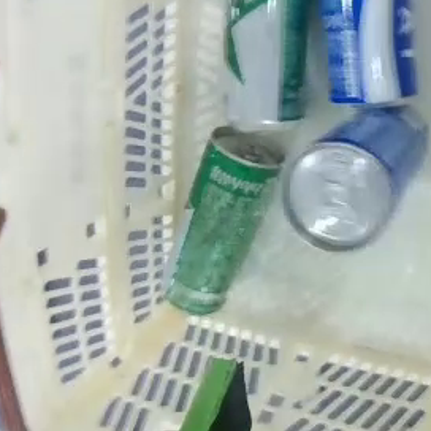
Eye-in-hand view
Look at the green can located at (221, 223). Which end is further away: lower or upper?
lower
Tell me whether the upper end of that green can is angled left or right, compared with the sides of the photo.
right
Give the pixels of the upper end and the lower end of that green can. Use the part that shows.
(249, 133) and (195, 314)
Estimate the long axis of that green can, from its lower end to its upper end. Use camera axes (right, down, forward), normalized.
x=0.25, y=-0.84, z=-0.48
